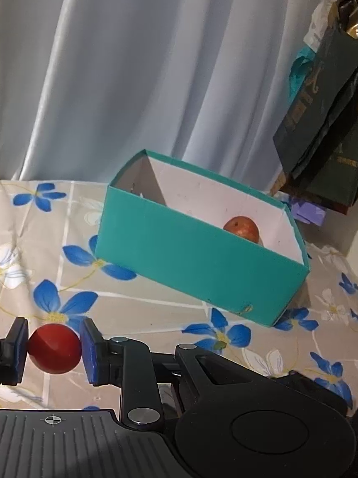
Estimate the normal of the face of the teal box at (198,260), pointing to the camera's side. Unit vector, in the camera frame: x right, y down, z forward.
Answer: x=-0.16, y=0.49, z=-0.86
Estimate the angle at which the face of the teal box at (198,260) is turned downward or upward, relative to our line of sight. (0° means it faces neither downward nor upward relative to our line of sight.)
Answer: downward by 33 degrees
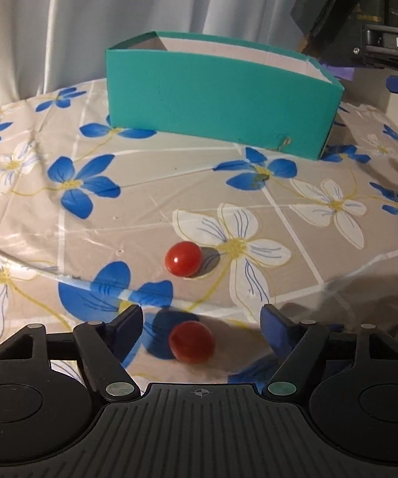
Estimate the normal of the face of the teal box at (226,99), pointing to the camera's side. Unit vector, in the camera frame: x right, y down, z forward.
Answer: x=-0.15, y=0.76, z=-0.63
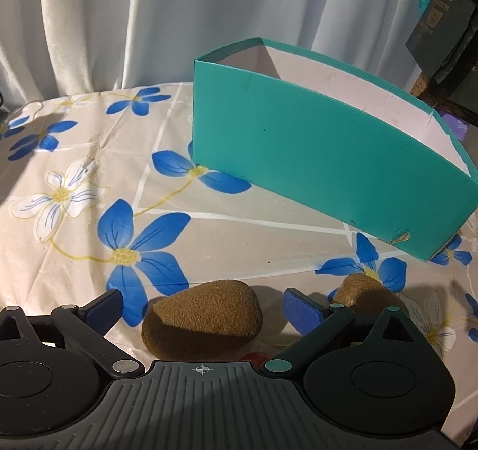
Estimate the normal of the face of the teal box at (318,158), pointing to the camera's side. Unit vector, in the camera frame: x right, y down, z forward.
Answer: x=-0.37, y=0.69, z=-0.61
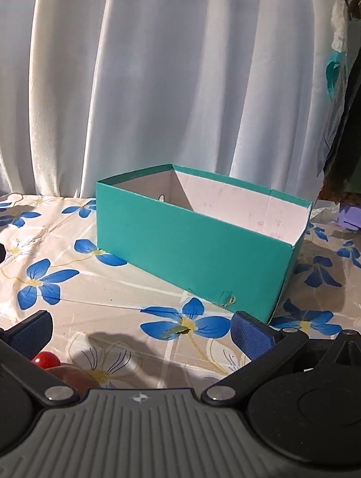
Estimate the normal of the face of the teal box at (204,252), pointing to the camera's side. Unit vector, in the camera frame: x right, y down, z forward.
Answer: x=-0.53, y=0.34, z=-0.78
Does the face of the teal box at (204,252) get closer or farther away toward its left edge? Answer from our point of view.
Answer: farther away
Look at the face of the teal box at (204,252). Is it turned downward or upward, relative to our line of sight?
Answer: downward
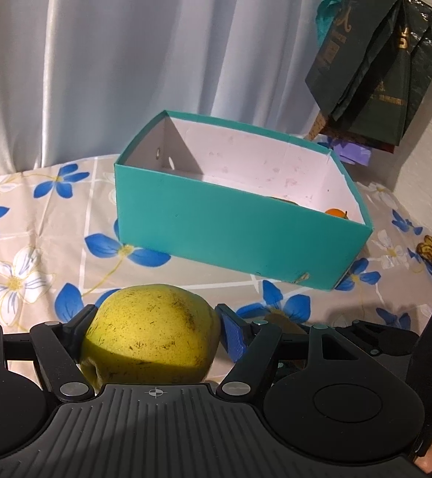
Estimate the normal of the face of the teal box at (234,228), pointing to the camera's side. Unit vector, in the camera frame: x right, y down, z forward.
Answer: x=-0.13, y=0.67, z=-0.73
